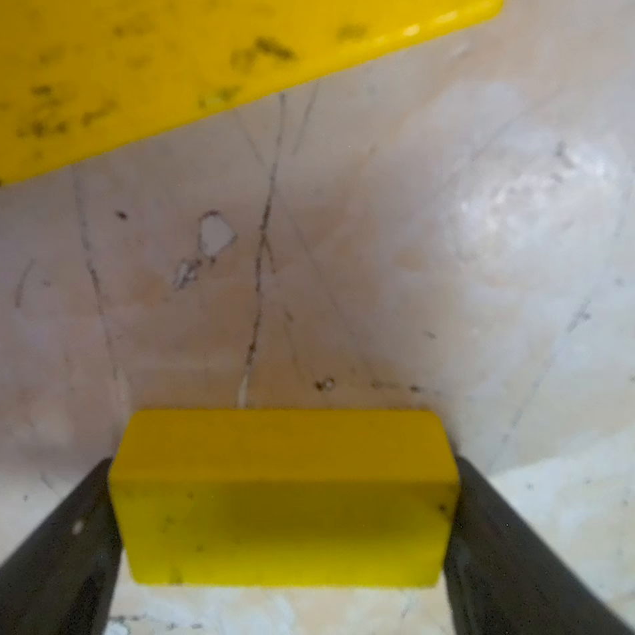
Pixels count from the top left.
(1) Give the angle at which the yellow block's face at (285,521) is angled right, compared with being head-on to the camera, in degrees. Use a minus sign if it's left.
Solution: 0
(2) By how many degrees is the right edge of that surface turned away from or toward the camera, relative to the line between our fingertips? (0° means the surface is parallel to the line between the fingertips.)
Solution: 1° toward
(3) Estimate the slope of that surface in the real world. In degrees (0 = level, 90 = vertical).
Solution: 2°
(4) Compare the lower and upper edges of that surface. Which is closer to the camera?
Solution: upper
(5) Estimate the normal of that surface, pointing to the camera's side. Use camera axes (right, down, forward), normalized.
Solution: (0.06, 0.55, -0.83)
